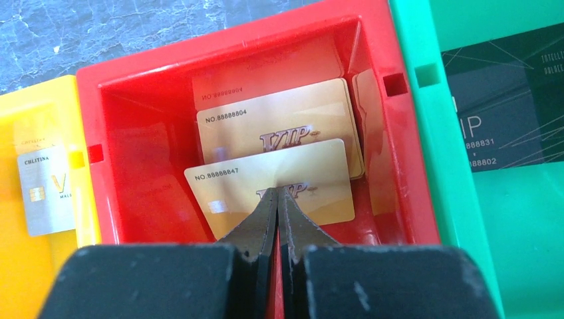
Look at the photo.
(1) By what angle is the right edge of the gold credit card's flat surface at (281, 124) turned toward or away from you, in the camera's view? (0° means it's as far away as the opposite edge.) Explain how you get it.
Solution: Normal (right, down, forward): (-0.15, -0.03, -0.99)
Result: 9 deg toward me
